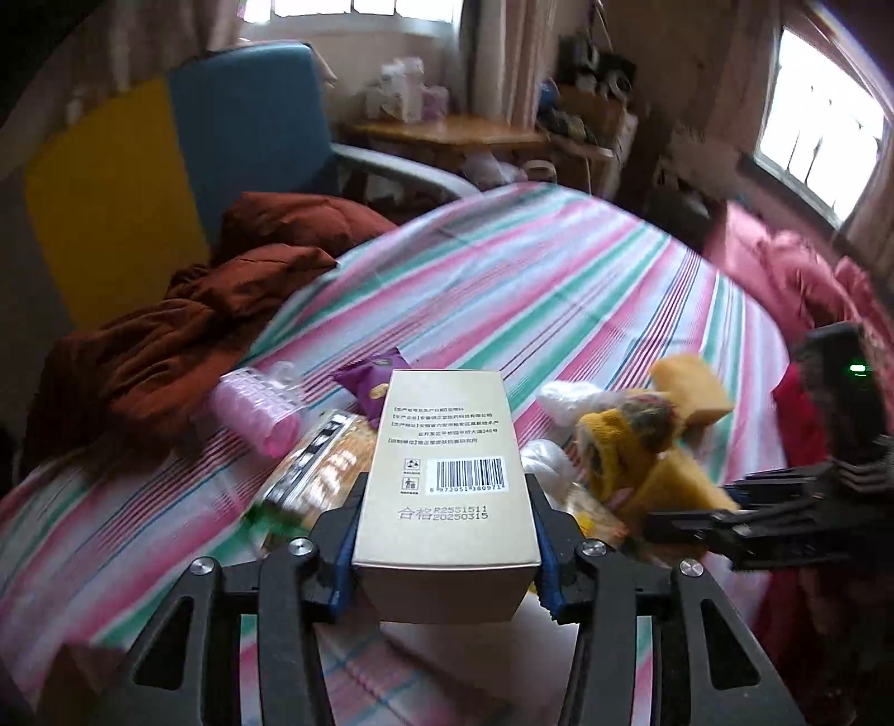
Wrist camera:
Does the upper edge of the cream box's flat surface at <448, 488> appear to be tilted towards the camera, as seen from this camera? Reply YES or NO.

NO

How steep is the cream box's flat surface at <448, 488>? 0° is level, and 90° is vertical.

15°

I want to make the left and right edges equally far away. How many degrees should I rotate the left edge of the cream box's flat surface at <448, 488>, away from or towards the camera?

turn it away from the camera by 1°

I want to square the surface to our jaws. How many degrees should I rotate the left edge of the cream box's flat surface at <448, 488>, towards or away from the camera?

turn it towards the camera by 1°

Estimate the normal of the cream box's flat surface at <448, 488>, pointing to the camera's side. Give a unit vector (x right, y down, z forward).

(0.00, -0.83, -0.56)

